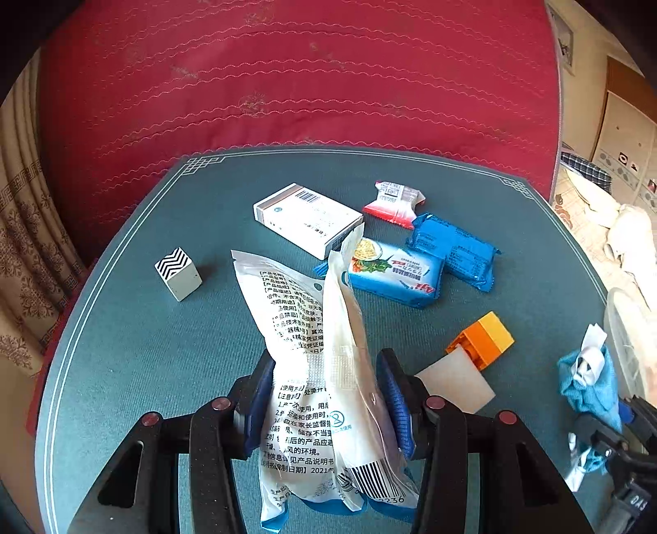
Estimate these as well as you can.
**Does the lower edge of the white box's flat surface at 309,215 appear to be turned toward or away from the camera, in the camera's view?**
toward the camera

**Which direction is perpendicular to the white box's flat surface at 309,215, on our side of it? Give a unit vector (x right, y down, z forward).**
[0.03, -0.67, -0.74]

